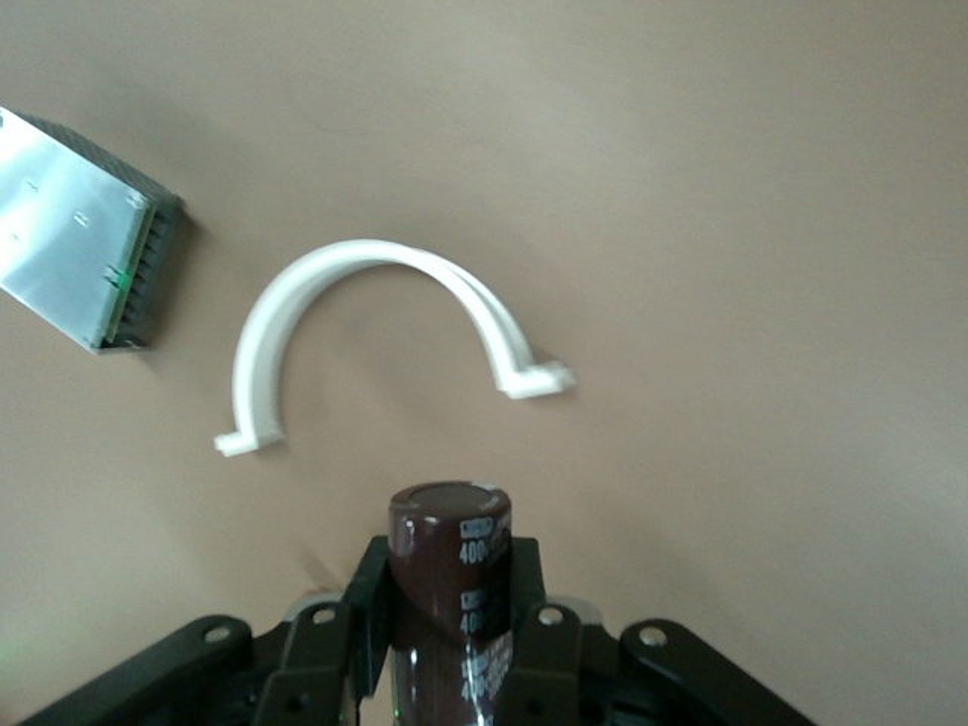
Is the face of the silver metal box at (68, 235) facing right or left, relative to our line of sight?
left
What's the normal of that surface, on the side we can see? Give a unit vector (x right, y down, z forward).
x=-0.30, y=0.09, z=-0.95
